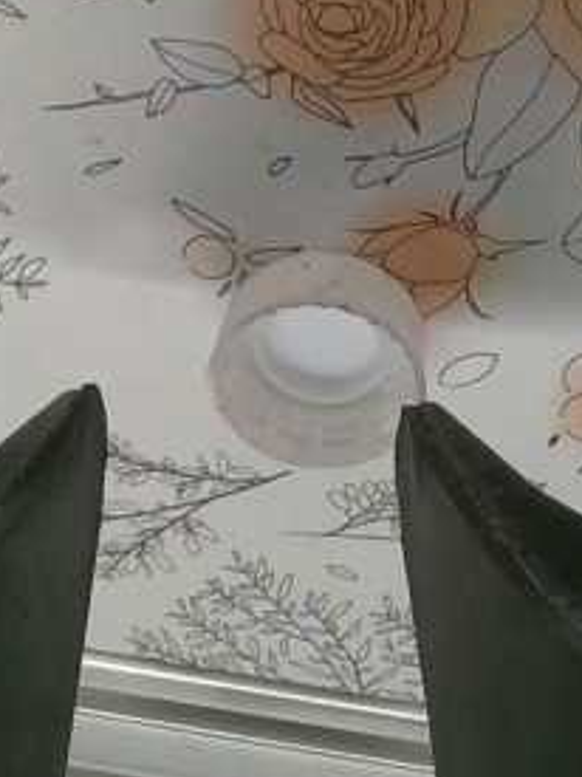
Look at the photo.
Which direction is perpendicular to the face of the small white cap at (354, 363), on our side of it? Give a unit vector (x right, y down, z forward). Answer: x=0.06, y=0.42, z=-0.90
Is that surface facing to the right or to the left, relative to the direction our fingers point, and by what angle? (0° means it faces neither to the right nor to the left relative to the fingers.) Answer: 2 degrees right
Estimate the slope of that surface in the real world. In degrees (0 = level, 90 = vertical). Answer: 17 degrees
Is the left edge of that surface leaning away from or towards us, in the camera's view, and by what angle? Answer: 7 degrees towards
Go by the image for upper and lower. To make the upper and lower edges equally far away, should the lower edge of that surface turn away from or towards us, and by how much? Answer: Turn it 24 degrees towards us
